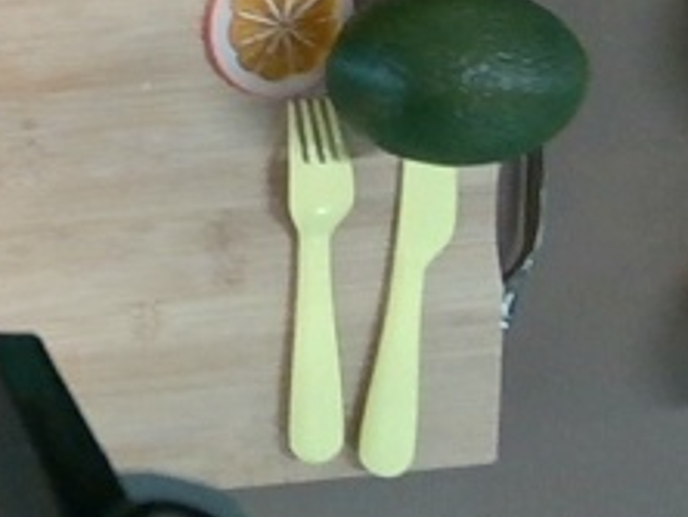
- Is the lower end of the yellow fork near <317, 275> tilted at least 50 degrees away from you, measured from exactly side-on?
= No
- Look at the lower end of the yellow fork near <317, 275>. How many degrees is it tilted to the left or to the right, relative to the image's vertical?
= 1 degree left
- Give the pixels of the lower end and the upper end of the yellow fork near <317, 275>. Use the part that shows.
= <314, 462> and <320, 100>
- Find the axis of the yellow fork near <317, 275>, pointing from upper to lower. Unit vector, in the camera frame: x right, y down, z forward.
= x=-0.07, y=0.88, z=0.47
